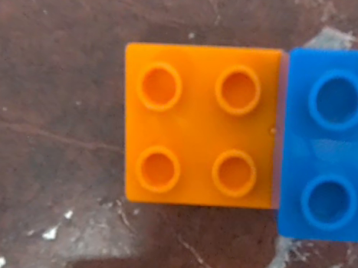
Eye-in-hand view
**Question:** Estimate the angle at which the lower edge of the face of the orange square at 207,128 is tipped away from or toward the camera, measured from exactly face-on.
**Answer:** 8 degrees away

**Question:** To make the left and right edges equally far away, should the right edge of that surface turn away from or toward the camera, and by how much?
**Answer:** Turn it 3 degrees away from the camera

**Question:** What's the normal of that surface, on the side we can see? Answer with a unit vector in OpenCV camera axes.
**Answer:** x=-0.11, y=0.14, z=-0.98

